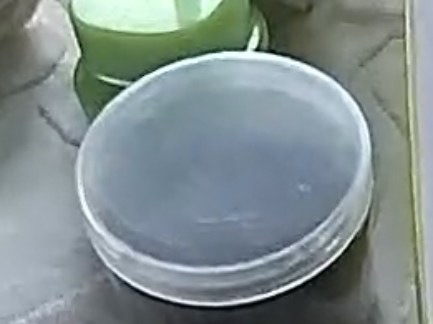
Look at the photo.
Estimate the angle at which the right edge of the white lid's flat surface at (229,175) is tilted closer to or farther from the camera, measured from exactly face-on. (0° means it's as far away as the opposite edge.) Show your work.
Normal (right, down, forward): [-0.13, -0.64, -0.76]
Result: closer by 9°
